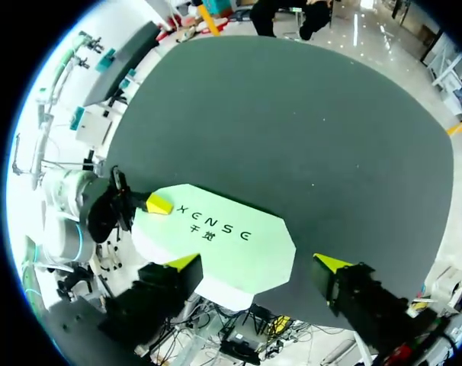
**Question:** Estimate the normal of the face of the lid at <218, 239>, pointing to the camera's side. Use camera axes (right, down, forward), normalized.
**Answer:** (0.11, -0.88, -0.46)

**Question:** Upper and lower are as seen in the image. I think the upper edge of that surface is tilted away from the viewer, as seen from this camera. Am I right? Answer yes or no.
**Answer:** yes

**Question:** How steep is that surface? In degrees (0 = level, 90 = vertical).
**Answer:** 60 degrees

